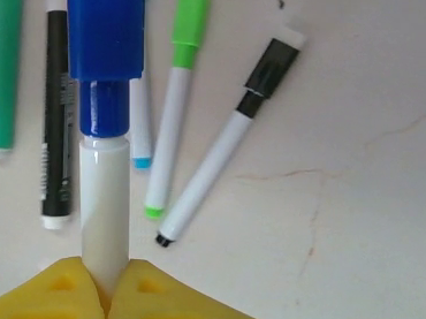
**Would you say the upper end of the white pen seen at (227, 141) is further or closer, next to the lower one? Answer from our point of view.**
closer

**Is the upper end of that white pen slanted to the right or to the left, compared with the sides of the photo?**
right

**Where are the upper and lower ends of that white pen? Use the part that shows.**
(295, 30) and (162, 246)

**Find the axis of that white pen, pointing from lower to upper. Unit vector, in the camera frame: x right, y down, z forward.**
[0.51, -0.83, -0.23]

